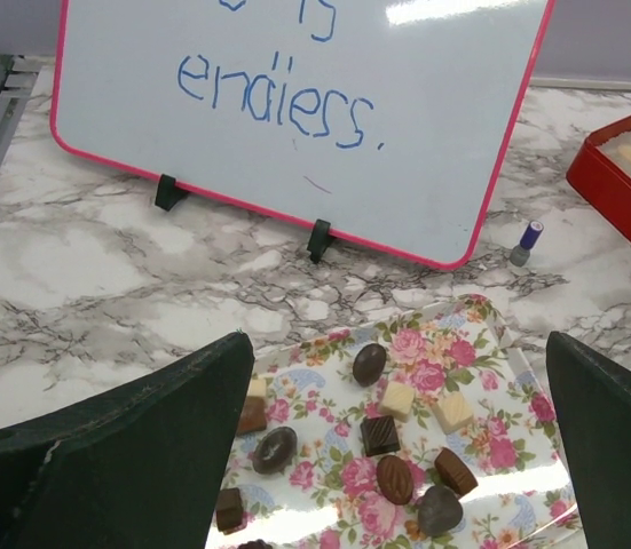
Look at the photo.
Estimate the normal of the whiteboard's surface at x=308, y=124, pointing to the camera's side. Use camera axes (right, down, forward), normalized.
(-0.30, 0.21, -0.93)

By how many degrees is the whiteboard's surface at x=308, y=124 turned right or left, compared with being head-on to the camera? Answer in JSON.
{"direction": "left", "degrees": 18}

